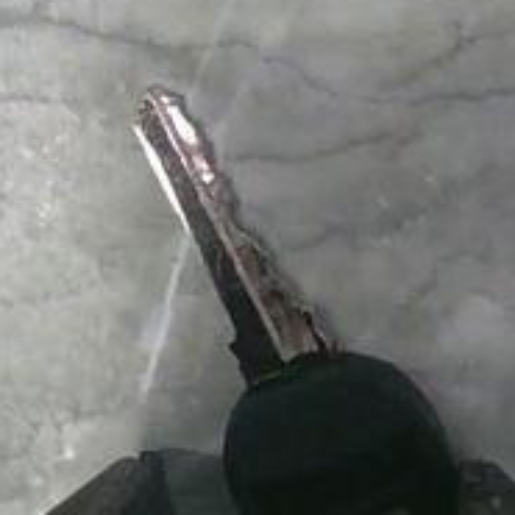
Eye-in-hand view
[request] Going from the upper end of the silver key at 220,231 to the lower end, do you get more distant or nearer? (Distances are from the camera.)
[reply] More distant
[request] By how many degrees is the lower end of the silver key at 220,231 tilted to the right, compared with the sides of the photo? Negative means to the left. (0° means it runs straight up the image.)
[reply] 28
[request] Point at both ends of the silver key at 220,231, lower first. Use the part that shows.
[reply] 292,368 and 145,90
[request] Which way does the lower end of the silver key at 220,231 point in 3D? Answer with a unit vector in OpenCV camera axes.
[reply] x=0.44, y=0.84, z=0.31
